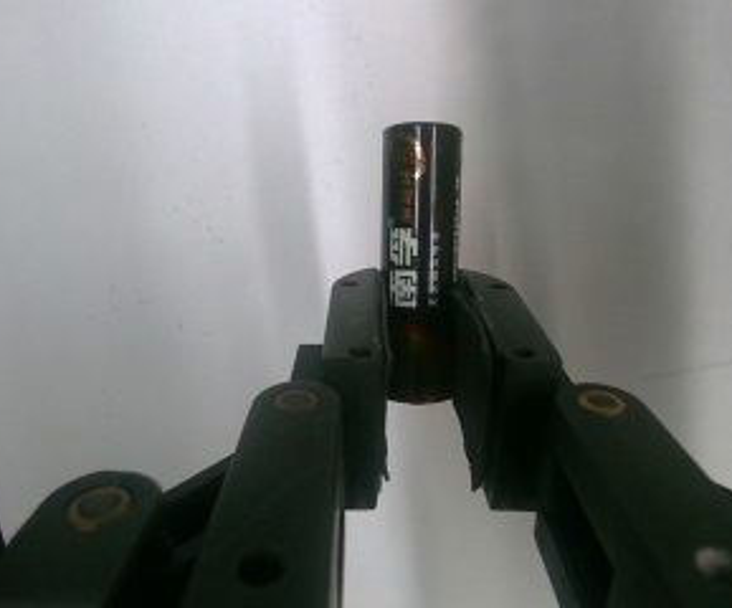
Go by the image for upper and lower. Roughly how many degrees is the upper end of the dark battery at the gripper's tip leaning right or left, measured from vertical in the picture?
right by 2°
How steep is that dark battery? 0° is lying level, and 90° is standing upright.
14°
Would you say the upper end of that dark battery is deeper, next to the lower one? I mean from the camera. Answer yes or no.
no
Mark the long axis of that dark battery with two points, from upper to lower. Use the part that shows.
[429, 122] and [419, 402]
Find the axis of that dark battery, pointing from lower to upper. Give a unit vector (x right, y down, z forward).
(-0.01, -0.92, -0.40)
